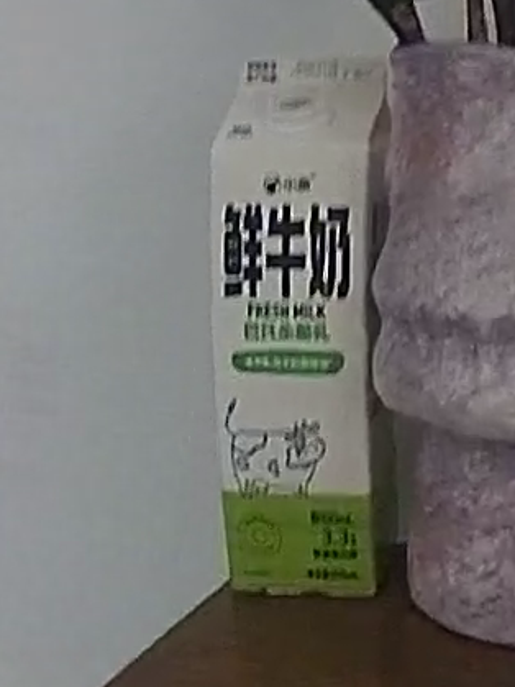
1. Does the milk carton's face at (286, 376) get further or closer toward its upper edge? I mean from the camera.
closer
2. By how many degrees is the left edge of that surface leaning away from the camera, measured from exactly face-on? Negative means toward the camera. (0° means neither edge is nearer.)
16
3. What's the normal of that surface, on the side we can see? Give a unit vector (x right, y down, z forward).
[-0.29, 0.21, -0.93]
